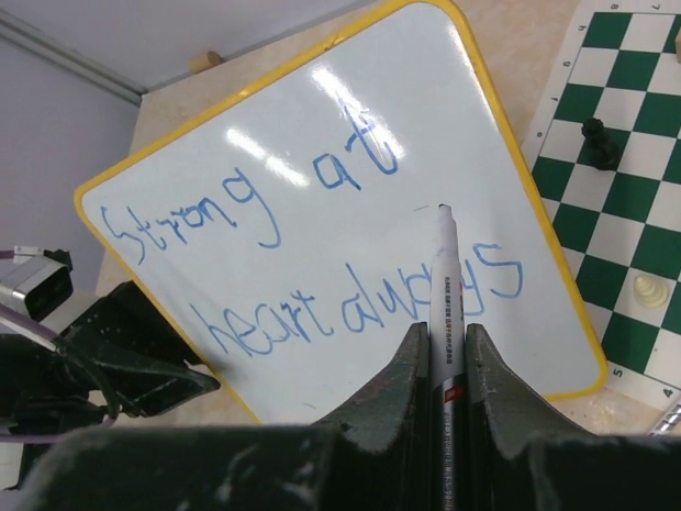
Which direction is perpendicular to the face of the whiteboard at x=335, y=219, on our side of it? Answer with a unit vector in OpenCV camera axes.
[-0.44, 0.49, -0.75]
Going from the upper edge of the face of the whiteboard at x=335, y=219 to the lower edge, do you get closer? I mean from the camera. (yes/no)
No
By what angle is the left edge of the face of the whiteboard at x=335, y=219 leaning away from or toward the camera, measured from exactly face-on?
Away by 30°
